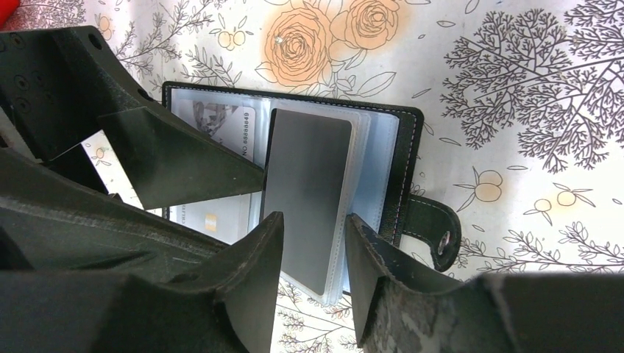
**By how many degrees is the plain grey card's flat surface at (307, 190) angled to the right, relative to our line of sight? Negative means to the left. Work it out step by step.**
Normal (right, down, forward): [-0.52, 0.15, -0.84]
Result: -33

